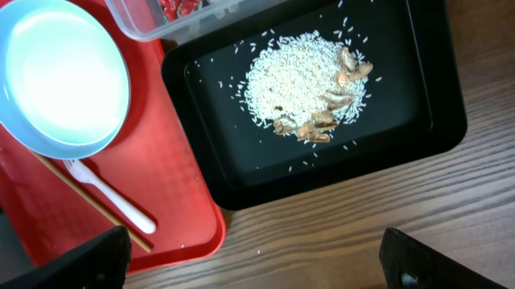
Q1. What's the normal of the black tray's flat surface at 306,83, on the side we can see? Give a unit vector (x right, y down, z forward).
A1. x=-0.09, y=0.25, z=-0.96

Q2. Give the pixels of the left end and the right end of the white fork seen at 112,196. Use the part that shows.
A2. 66,159 and 155,230

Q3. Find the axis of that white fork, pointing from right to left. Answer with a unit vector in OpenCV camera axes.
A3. x=-0.75, y=-0.65, z=-0.09

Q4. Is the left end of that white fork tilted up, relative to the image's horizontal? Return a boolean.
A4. True

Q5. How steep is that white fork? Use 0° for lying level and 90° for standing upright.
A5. 0 degrees.

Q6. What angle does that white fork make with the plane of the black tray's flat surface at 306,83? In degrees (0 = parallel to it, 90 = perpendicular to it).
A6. 0 degrees.

